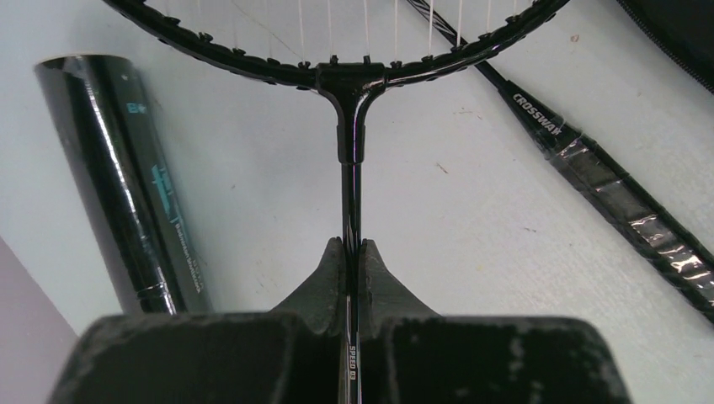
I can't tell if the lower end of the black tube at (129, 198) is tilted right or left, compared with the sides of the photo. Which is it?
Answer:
right
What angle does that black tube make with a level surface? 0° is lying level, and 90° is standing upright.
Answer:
0°
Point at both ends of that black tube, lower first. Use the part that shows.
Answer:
(171, 326) and (82, 55)
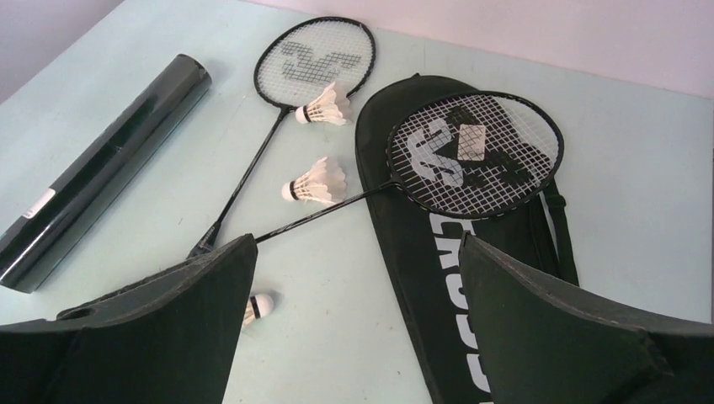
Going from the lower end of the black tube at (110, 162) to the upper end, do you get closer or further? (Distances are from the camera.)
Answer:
further
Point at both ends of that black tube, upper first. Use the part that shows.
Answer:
(197, 62) and (1, 284)
